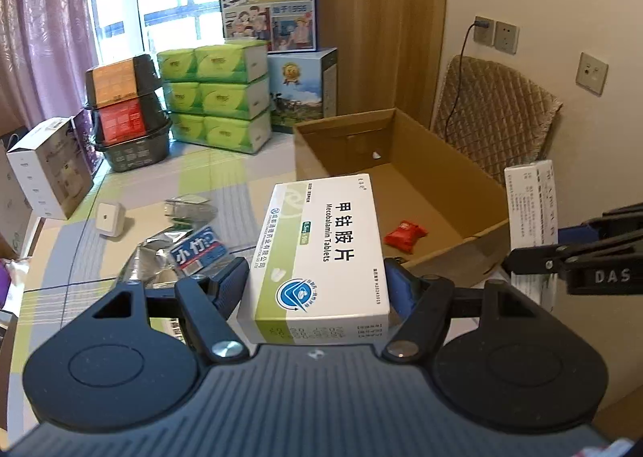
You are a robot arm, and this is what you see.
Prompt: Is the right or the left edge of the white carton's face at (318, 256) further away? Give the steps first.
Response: Normal (right, down, forward): [-0.14, -0.76, -0.63]
Result: The left edge.

